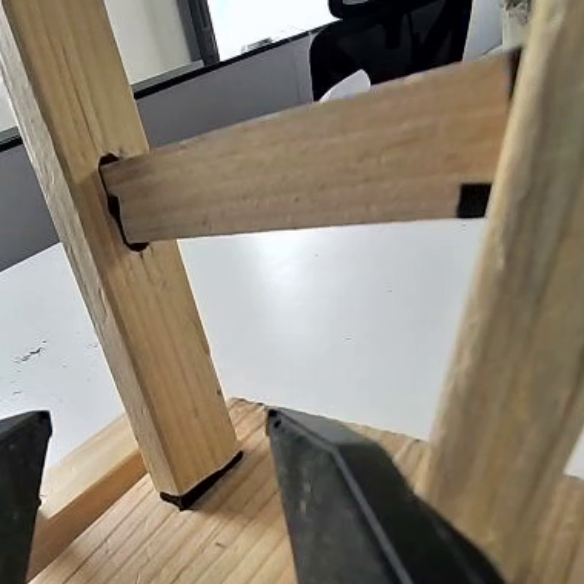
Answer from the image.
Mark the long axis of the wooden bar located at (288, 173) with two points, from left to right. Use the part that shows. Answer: (109, 206) and (511, 133)
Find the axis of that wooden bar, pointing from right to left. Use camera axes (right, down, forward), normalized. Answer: x=-0.80, y=-0.06, z=0.60
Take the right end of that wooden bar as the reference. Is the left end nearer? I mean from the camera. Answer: no
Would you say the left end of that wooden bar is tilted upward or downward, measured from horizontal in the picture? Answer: downward
